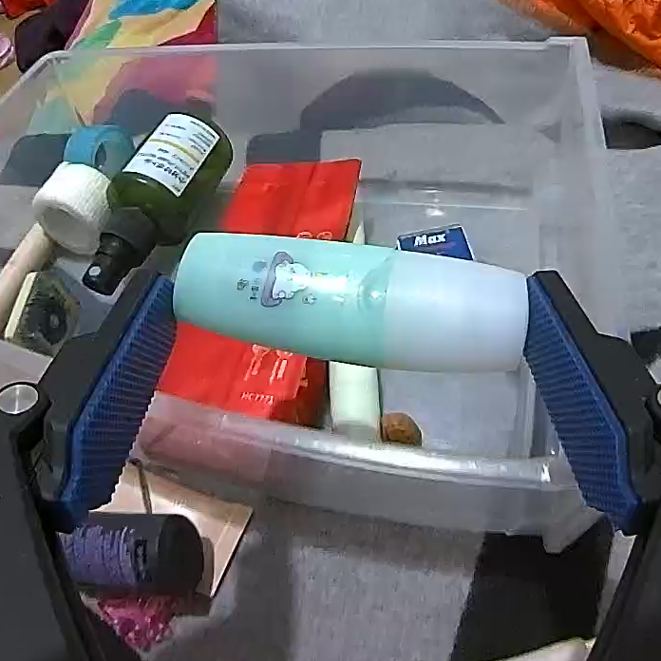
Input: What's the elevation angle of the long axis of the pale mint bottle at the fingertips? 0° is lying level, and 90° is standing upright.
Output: 8°
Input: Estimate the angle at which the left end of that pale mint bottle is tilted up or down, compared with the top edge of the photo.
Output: up by 10°
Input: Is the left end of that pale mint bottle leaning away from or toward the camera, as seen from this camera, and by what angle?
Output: away from the camera by 5°
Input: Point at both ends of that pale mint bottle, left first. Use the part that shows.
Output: (176, 270) and (526, 329)
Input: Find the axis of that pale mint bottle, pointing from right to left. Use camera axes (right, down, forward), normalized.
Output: (-0.98, -0.18, 0.11)
